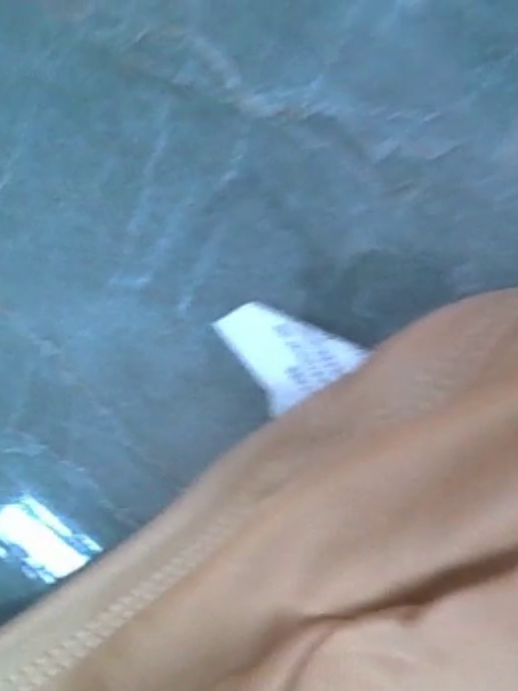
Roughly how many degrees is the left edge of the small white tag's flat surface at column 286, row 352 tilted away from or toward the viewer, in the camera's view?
Away from the viewer by 7 deg
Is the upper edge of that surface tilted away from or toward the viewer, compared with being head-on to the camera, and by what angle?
Toward the viewer by 4 deg
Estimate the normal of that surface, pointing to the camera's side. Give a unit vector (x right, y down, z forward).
x=-0.16, y=0.06, z=-0.99
